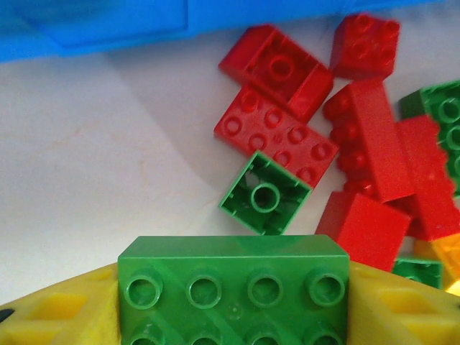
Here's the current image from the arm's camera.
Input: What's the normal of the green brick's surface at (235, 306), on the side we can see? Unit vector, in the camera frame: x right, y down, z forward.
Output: [0.02, 0.06, -1.00]
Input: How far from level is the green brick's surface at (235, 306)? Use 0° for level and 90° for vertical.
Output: 7 deg
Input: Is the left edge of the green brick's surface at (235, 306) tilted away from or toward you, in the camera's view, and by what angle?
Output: 2 deg toward
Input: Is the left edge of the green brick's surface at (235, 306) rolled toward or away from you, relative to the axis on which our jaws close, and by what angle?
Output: 2 deg toward
